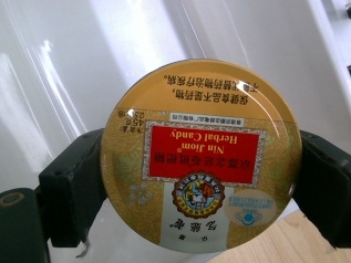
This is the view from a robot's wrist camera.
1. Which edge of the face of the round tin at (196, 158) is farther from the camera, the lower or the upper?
the lower edge
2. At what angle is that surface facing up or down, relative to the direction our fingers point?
8° up
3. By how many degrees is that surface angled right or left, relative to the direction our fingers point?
0°
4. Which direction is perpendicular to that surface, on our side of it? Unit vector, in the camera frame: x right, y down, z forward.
(0.00, 0.18, -0.98)
